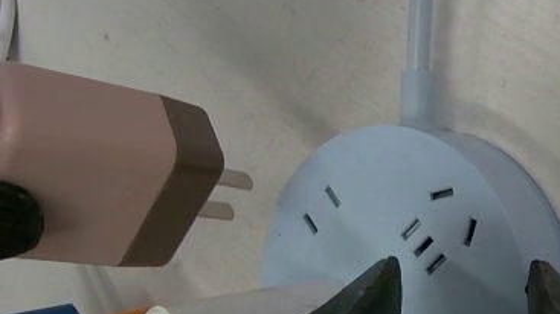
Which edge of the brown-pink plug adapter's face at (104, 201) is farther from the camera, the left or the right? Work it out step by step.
Normal (right, down, forward): [0.29, 0.60, -0.74]
Result: right
